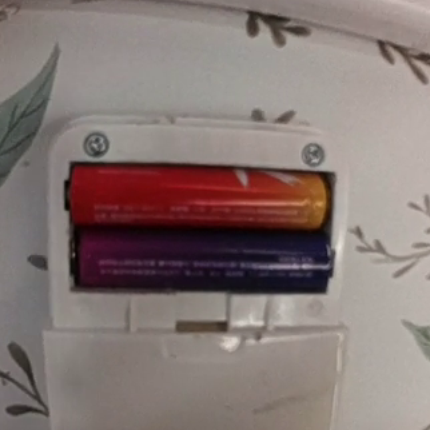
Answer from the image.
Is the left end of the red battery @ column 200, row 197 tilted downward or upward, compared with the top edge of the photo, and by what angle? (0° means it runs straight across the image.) 2 deg upward
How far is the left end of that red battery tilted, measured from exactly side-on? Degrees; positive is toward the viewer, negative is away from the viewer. 6
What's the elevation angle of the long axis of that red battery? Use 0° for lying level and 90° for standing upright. 2 deg
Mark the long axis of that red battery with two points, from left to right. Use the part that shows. column 69, row 195 and column 330, row 202
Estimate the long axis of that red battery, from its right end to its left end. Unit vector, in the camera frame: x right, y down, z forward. (-0.99, -0.03, -0.13)
